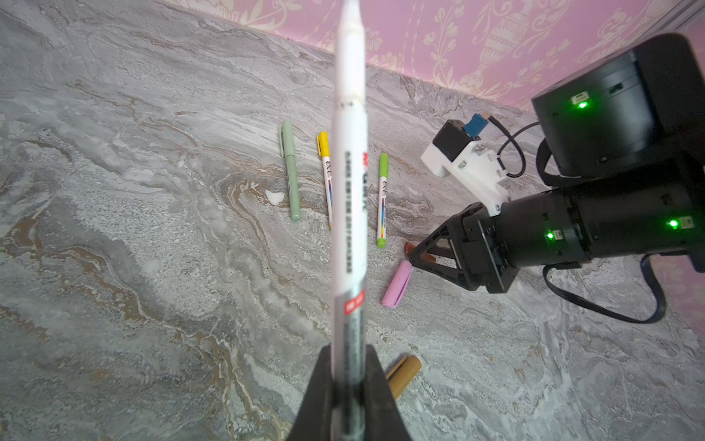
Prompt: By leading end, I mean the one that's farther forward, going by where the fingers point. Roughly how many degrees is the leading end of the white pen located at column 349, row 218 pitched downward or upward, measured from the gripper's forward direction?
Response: 69 degrees up

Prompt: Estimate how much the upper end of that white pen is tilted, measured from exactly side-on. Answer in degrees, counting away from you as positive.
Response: -10

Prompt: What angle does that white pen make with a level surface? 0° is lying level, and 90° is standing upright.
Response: 35 degrees

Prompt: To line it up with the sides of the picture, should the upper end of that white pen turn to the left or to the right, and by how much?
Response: 0 degrees

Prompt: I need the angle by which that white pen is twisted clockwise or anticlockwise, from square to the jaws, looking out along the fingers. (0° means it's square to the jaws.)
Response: 0 degrees

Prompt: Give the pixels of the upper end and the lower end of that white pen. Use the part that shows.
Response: column 350, row 0 and column 349, row 440

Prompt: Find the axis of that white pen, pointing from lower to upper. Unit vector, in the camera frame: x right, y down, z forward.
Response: (0.00, -0.99, -0.11)

